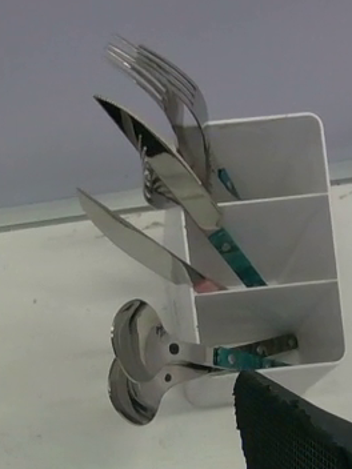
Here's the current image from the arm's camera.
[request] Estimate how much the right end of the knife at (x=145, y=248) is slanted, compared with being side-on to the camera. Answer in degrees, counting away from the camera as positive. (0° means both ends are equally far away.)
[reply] 49
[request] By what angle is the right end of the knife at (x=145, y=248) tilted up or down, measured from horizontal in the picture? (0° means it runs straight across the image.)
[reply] 34° down
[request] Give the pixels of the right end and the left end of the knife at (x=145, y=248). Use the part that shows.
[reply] (x=217, y=298) and (x=72, y=198)
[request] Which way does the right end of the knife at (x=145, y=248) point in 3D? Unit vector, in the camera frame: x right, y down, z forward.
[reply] [0.52, 0.41, 0.75]
